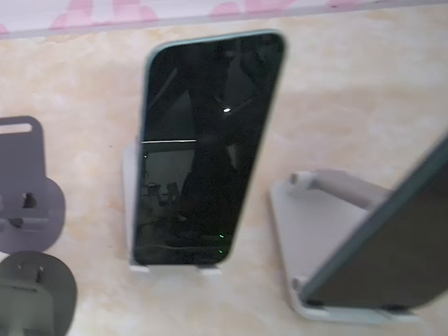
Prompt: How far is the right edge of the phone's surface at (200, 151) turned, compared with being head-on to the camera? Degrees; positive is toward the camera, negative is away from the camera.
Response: -17

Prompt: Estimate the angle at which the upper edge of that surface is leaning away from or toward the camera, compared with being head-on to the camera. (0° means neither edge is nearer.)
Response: 24° toward

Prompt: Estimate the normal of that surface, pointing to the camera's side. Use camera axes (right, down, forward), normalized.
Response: [0.32, 0.43, -0.85]

